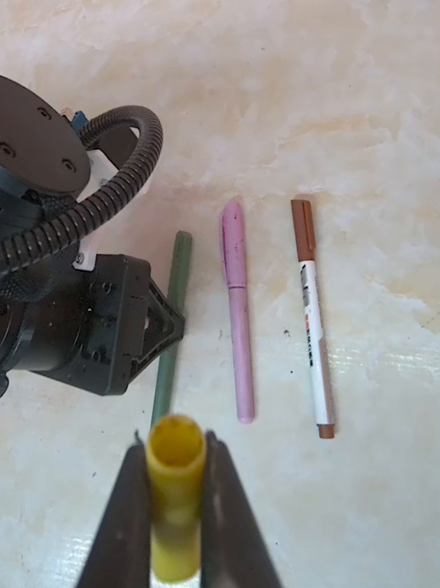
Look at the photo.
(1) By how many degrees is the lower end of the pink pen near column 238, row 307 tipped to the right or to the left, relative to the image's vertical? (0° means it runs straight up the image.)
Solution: Right by 4 deg.
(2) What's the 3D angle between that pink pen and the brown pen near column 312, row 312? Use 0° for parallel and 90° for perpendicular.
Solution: 1 deg.
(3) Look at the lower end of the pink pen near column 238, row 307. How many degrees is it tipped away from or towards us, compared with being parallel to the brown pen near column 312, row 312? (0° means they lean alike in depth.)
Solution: Away by 1 deg.
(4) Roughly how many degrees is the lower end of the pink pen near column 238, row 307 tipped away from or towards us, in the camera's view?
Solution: Towards by 5 deg.
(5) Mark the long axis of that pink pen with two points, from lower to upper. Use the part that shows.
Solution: column 246, row 423 and column 230, row 201
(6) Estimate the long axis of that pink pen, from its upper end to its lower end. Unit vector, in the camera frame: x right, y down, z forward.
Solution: [0.06, 0.99, -0.12]
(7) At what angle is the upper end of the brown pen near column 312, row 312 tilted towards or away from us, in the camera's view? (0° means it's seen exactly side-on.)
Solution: Away by 6 deg.
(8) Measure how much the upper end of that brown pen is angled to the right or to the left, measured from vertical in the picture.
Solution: Left by 6 deg.
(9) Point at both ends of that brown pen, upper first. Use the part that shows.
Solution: column 300, row 199 and column 326, row 438
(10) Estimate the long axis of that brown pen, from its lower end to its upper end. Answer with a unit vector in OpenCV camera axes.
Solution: [-0.05, -0.99, 0.14]
